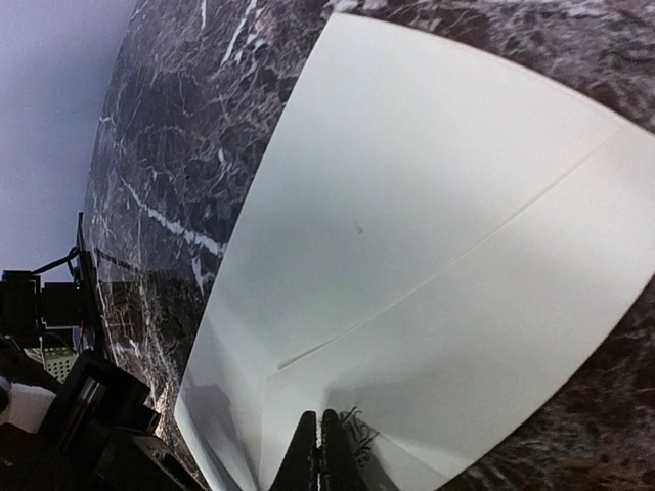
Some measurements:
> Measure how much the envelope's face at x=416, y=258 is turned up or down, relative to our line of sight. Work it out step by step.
Normal (right, down, forward): [-0.69, -0.04, -0.72]
Result: 1° up.
